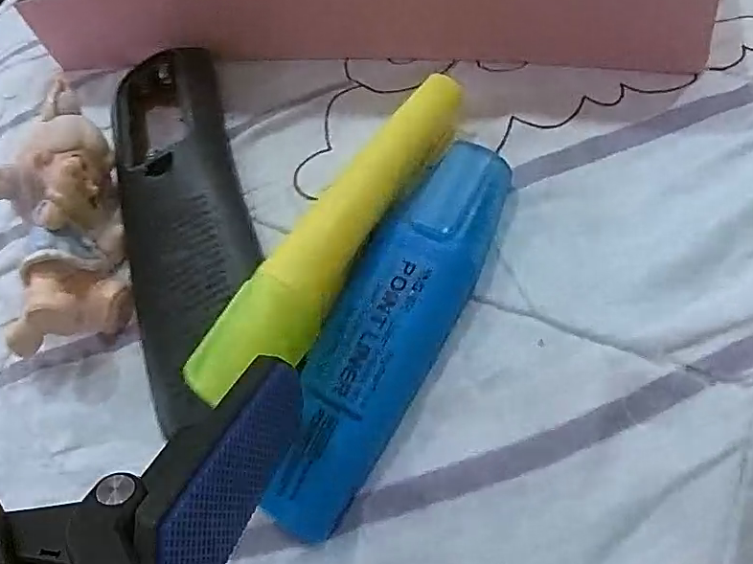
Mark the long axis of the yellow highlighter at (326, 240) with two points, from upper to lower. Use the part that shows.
(459, 85) and (204, 401)
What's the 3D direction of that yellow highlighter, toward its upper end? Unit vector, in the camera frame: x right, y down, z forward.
(0.56, -0.76, 0.33)
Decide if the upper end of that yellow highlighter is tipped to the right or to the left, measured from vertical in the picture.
Right.
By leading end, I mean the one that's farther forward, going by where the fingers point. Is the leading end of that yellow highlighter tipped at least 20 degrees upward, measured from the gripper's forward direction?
Yes.
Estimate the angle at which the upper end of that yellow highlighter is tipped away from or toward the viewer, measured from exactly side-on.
22 degrees away.
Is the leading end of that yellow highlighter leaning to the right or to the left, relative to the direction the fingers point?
Right.
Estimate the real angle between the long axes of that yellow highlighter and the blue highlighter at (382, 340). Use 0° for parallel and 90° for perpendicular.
11 degrees.
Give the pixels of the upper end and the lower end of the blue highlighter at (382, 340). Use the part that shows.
(481, 145) and (292, 535)
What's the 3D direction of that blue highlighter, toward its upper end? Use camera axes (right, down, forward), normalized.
(0.46, -0.86, 0.21)
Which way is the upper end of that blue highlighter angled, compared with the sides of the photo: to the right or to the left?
Right.
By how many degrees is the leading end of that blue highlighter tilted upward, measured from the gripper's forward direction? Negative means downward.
46
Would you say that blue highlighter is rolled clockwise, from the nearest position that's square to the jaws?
Yes.
